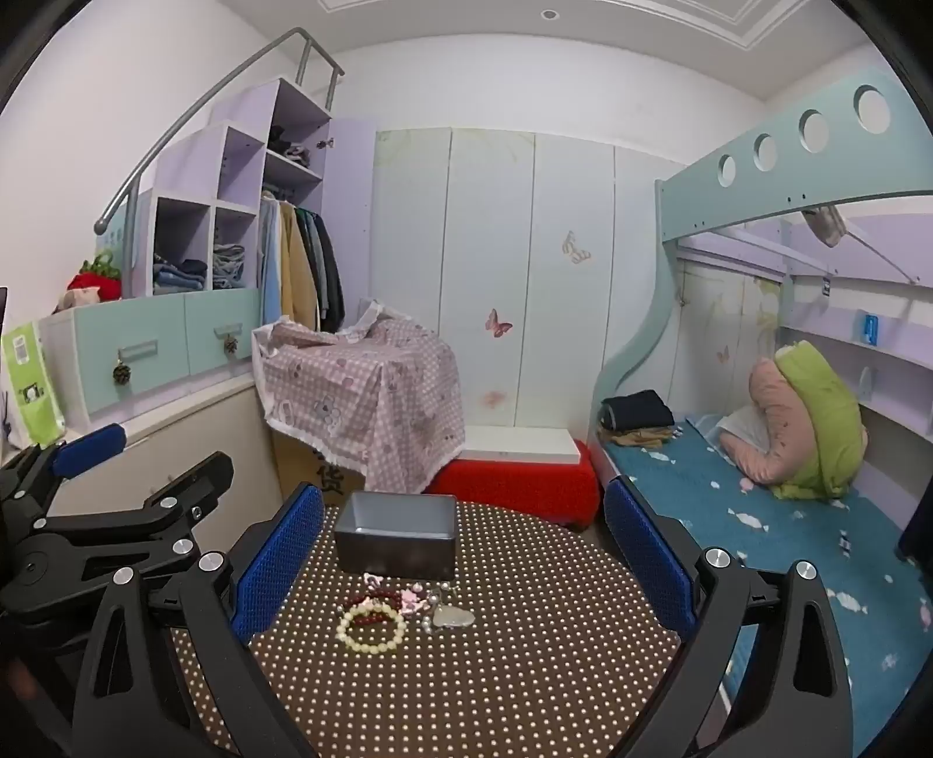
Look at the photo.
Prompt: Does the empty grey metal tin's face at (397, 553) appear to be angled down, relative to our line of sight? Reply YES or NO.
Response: YES

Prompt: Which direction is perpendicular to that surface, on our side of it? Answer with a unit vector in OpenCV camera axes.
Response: x=0.00, y=0.23, z=-0.97

